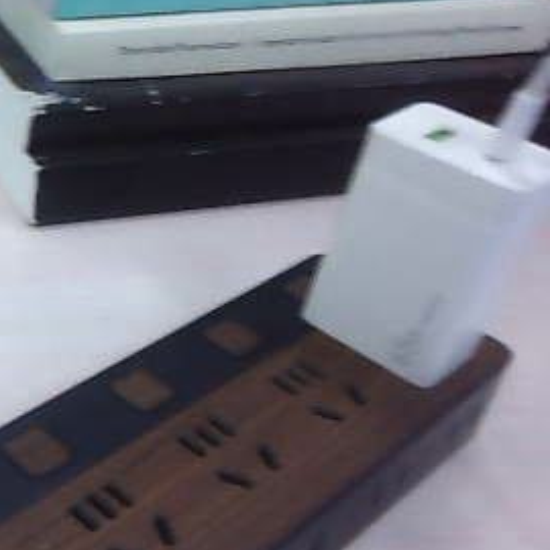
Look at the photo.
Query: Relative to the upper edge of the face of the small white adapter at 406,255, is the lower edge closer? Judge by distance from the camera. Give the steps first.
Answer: Normal (right, down, forward): (-0.52, 0.29, -0.80)
Result: Nope.
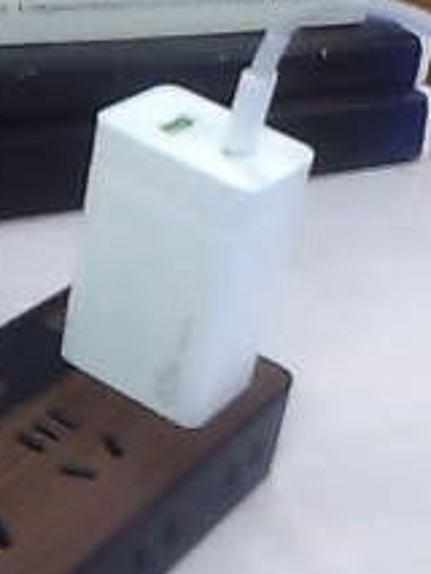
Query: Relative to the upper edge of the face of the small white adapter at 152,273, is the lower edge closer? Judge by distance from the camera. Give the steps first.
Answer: Normal (right, down, forward): (-0.49, 0.31, -0.82)
Result: Nope.
